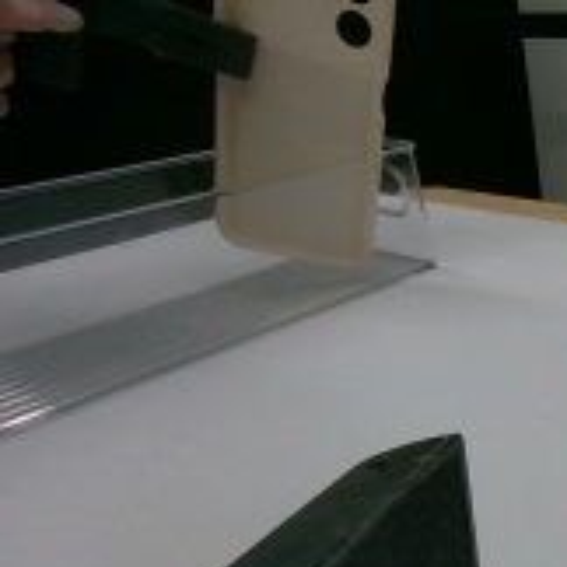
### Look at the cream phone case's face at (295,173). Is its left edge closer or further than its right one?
further

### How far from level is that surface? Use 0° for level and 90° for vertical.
68°

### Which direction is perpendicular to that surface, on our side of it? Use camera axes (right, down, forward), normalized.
x=-0.54, y=0.02, z=-0.84

